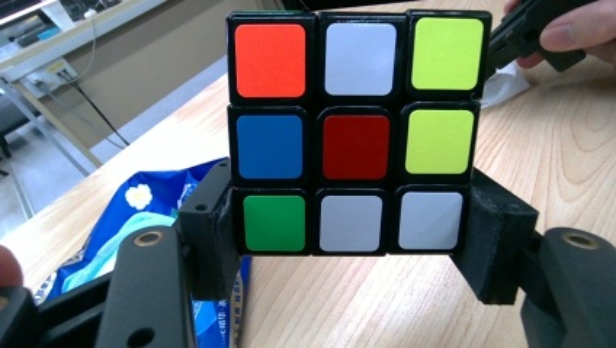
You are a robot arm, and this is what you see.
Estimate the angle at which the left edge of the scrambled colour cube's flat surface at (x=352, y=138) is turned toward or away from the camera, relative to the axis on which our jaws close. Away from the camera by 1 degree
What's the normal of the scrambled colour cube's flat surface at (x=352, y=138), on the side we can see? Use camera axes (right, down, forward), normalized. (-0.02, 0.24, -0.97)
